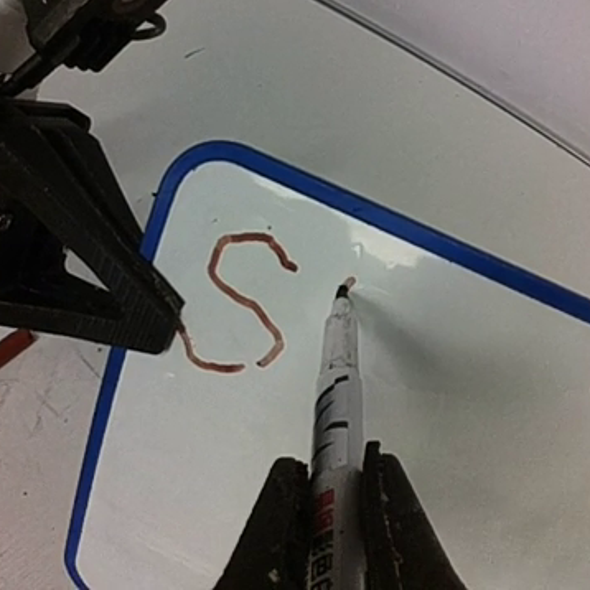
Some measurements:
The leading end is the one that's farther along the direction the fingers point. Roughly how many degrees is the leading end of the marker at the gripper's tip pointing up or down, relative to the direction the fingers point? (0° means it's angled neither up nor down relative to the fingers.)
down by 6 deg

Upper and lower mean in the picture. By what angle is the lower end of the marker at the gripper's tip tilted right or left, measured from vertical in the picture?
left by 2 deg

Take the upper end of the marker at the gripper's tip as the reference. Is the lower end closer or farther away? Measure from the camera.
closer

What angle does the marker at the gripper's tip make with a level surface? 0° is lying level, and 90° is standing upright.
23 deg

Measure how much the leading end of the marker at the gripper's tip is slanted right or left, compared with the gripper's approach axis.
right by 2 deg

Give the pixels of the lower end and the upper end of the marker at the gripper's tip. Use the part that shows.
(331, 589) and (342, 279)

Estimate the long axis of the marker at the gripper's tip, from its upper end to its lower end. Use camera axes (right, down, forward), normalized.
(-0.09, 0.50, -0.86)

